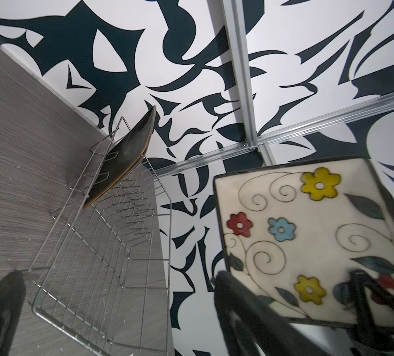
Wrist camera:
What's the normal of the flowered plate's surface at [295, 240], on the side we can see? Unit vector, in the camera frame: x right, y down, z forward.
x=-0.09, y=-0.24, z=-0.97
